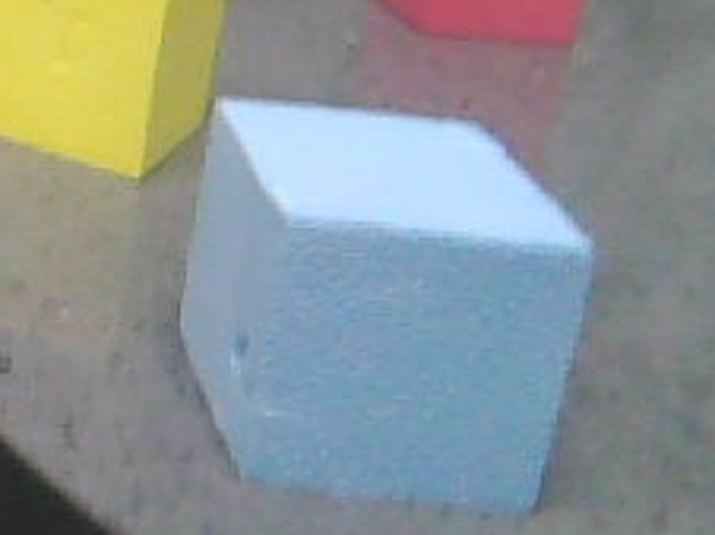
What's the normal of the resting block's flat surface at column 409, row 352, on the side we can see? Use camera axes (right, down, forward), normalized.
(0.26, 0.43, -0.86)
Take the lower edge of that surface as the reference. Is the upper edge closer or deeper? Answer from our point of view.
Closer
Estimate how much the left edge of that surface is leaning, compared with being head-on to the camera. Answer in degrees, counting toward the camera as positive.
18
